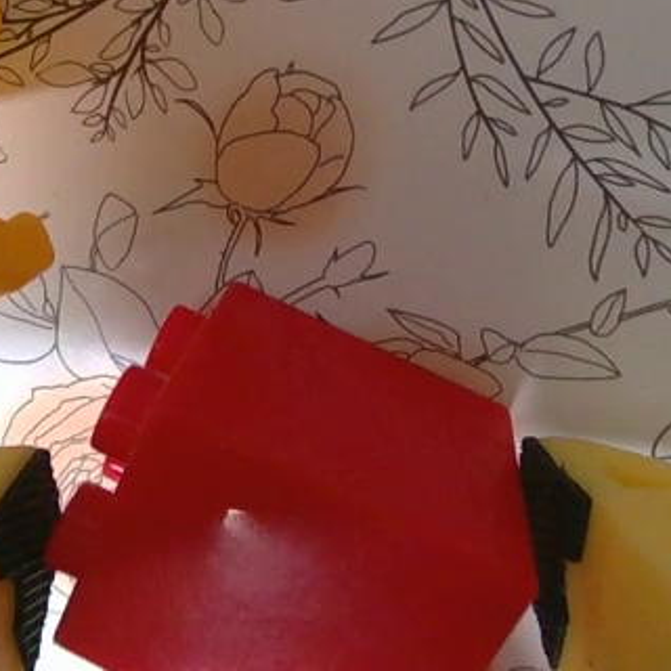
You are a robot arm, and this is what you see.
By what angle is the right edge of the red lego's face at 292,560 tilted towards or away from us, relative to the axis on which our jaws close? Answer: 9 deg towards
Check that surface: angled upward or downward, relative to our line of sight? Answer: down
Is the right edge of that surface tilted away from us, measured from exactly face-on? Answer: no
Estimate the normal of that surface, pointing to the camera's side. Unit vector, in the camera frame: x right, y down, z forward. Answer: x=-0.08, y=0.40, z=-0.91
